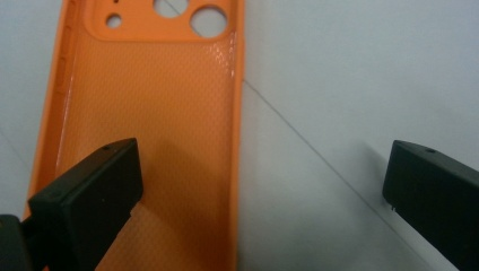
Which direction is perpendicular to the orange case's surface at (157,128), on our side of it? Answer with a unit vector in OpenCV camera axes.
(-0.01, -0.20, -0.98)

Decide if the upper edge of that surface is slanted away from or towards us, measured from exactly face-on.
Away.

